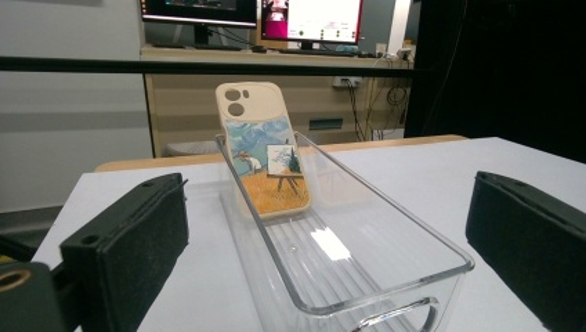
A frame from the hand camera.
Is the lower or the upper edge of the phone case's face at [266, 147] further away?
The upper edge
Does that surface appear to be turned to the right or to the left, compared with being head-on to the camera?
To the right
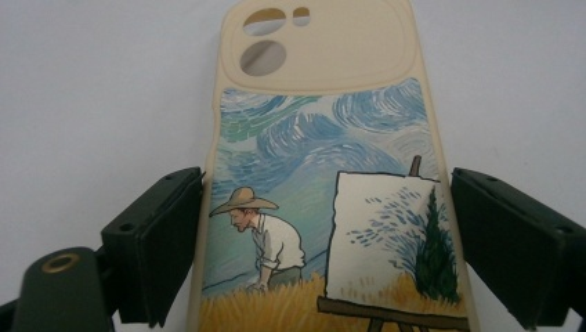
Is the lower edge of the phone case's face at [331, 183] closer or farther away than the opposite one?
Closer
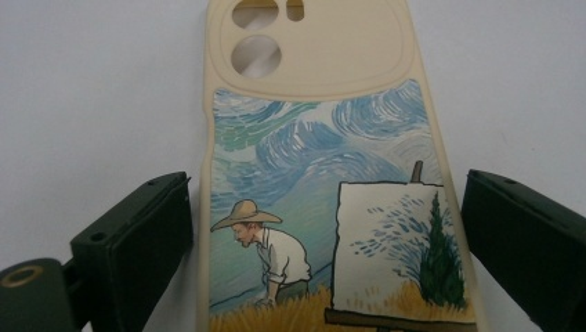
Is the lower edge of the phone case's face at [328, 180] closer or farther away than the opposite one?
Closer
